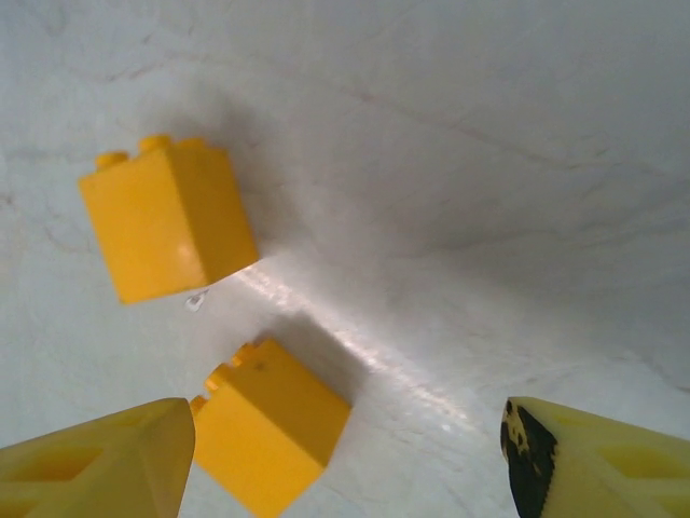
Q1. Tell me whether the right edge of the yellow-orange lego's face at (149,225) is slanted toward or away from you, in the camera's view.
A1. toward me

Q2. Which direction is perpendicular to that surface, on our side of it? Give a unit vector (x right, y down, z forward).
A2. (-0.24, 0.19, -0.95)

